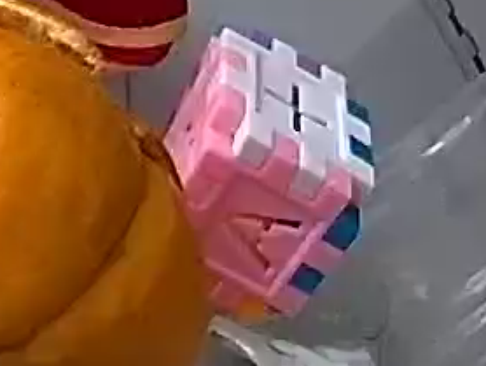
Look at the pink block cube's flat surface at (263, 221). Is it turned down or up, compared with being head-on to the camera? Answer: down
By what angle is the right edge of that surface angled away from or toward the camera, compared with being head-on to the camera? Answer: away by 1°
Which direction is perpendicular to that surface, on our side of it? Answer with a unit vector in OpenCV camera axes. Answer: (0.00, 0.61, -0.79)
